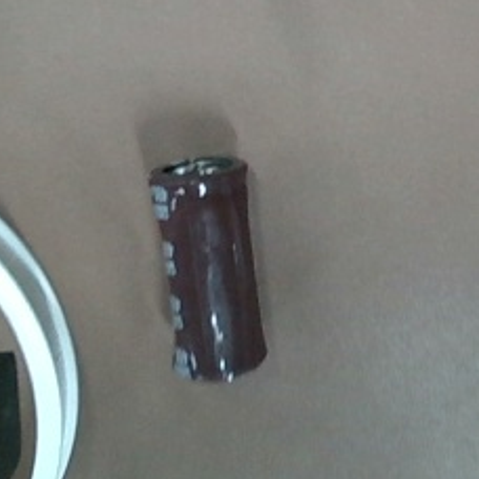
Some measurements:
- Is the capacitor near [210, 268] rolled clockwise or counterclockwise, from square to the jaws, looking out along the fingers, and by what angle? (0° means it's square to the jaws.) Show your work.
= Ends: lower [225, 382]; upper [195, 158]
Axis, upper to lower (right, down, forward): [0.13, 0.95, 0.28]
Fingers: [0.08, -0.26, 0.96]
Result: 5 degrees counterclockwise
